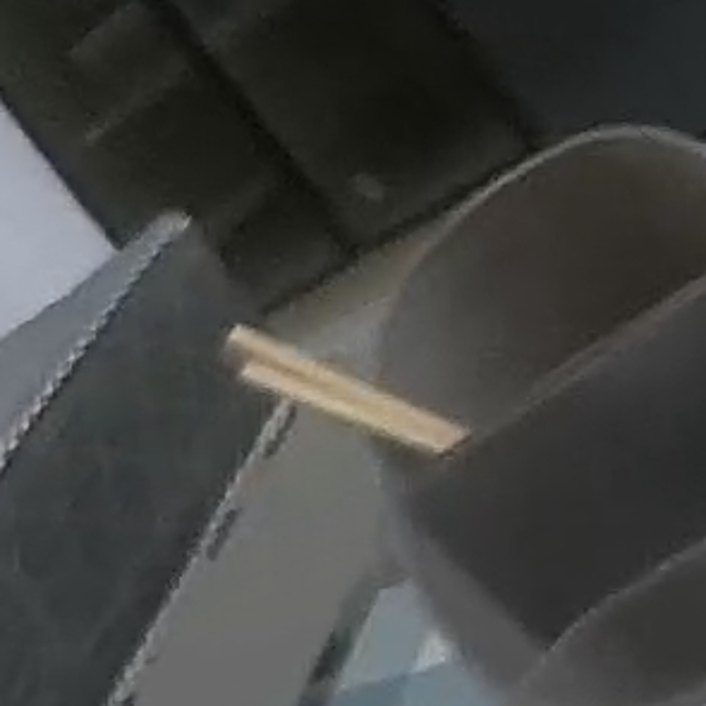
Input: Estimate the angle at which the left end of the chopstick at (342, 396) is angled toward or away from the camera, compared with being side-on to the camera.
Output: 5° toward the camera
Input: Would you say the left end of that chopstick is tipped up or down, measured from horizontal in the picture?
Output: up
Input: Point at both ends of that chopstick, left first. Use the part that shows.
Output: (223, 344) and (462, 448)
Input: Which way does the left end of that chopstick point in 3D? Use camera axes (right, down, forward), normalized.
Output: x=-0.91, y=-0.40, z=-0.08
